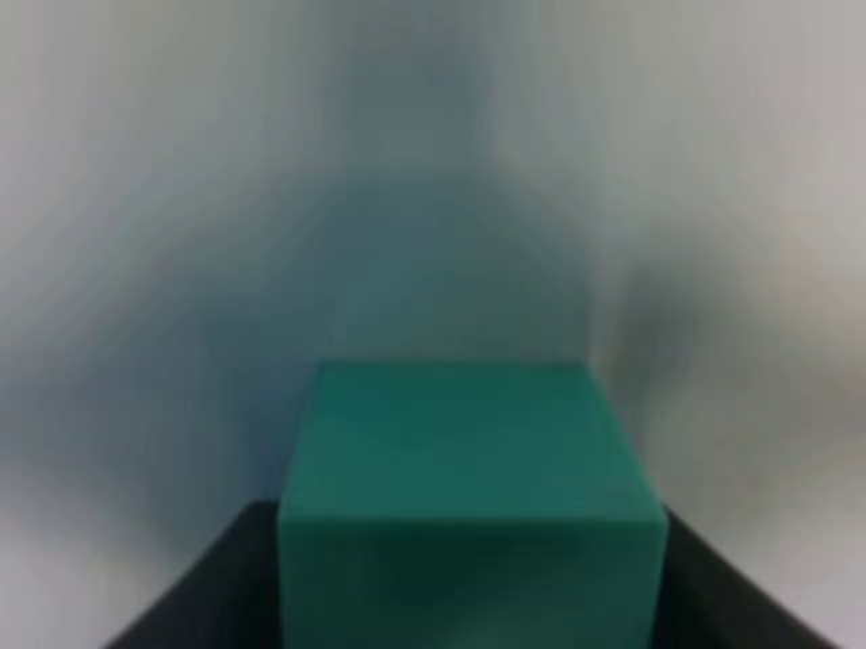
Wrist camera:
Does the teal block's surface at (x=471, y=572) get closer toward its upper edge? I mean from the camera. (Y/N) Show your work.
Normal (right, down, forward): x=0.05, y=0.28, z=-0.96
Result: Y
